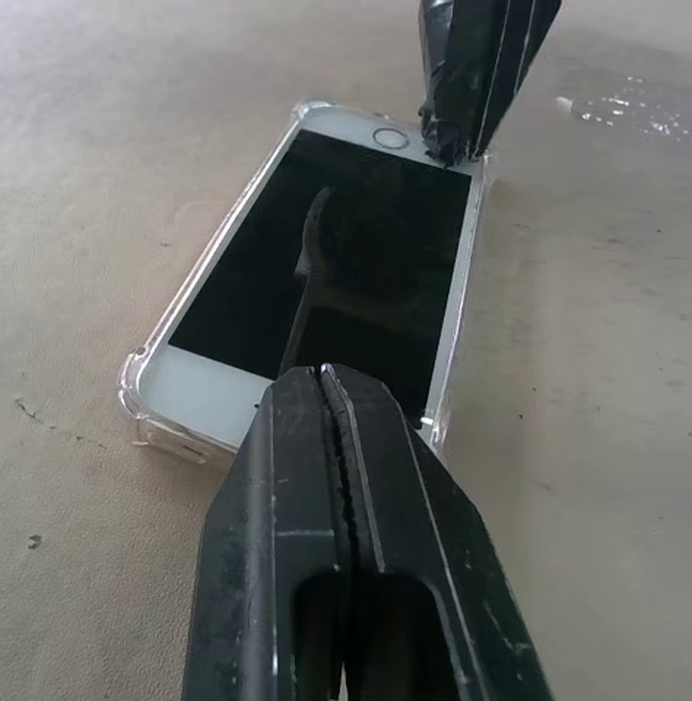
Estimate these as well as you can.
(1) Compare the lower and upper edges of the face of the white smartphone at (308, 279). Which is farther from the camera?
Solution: upper
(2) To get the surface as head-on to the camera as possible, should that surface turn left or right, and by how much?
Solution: turn it left by 9°
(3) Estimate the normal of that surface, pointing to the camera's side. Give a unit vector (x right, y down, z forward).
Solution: (0.17, -0.59, -0.79)
